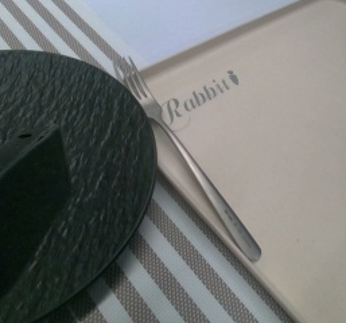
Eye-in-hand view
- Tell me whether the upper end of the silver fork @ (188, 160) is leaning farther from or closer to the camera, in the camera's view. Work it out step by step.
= Ends: upper (118, 60); lower (257, 258)
Axis, lower to upper (right, down, forward): x=-0.51, y=-0.77, z=0.39
Result: farther from the camera
